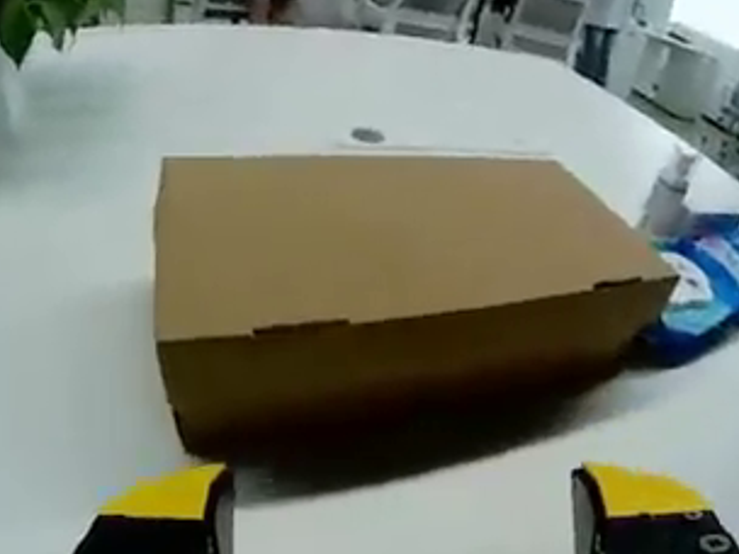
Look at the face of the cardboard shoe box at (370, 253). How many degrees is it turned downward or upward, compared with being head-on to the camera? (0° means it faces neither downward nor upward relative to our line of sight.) 53 degrees upward
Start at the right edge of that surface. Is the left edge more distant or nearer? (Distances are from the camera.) nearer
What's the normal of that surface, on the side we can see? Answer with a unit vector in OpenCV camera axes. [0.14, -0.77, -0.63]
